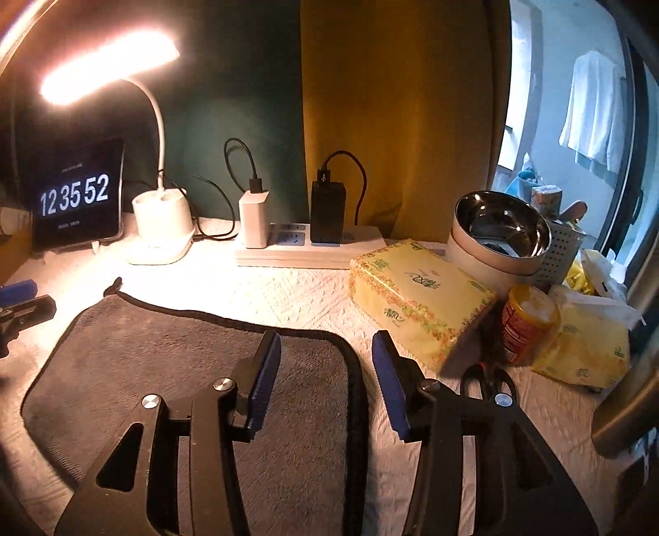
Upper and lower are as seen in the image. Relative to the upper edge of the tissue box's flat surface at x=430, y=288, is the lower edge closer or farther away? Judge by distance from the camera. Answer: Closer
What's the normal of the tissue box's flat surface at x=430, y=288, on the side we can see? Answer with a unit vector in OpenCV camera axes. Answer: [0.02, -0.80, -0.60]
